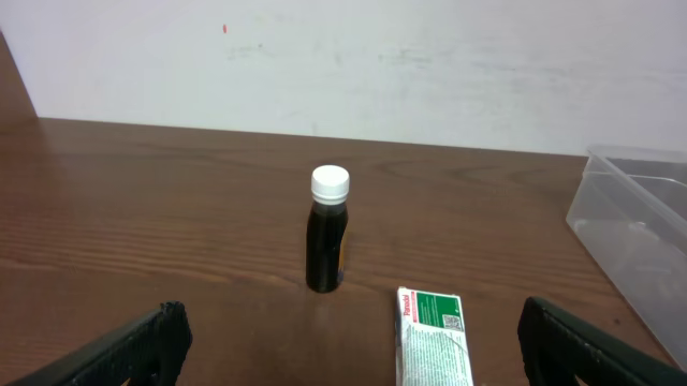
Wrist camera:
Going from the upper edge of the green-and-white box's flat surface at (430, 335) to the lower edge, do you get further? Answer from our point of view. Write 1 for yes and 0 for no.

0

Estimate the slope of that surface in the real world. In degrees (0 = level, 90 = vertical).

3°

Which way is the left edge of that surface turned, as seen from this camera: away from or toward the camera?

toward the camera

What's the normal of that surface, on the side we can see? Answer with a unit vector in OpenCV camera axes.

(0.10, -0.86, -0.50)

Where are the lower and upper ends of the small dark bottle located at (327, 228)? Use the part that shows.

(320, 292) and (334, 165)

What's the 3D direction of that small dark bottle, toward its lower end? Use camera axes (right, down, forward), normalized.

(-0.11, 0.90, 0.42)

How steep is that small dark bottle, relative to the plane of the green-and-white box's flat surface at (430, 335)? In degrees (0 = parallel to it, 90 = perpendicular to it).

85°

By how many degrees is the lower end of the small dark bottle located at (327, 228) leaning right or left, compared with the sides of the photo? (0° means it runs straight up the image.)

6° left

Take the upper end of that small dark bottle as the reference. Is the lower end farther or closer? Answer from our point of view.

farther

